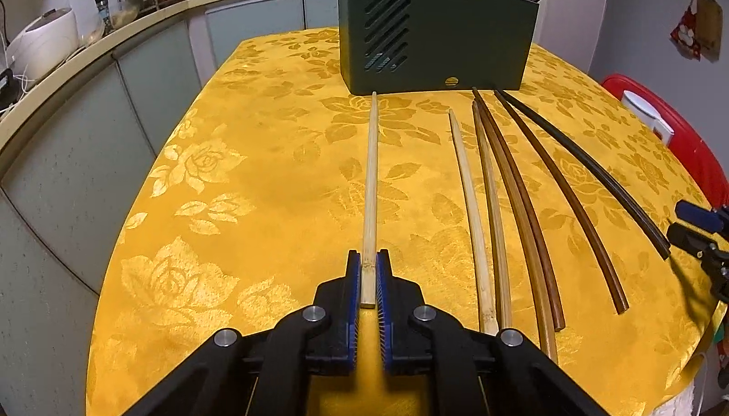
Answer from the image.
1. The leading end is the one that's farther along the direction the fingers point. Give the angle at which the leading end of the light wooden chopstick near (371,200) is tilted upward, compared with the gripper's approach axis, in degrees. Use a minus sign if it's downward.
29
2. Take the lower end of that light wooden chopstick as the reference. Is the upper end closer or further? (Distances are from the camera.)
further
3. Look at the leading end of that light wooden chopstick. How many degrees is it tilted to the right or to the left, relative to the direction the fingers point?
3 degrees right
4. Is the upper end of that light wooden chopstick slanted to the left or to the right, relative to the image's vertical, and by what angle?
2 degrees right
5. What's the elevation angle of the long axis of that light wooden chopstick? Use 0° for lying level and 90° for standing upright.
1 degree
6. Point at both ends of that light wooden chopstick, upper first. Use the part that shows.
(374,92) and (366,307)
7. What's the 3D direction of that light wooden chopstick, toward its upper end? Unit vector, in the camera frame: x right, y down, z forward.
x=0.04, y=-0.74, z=0.67
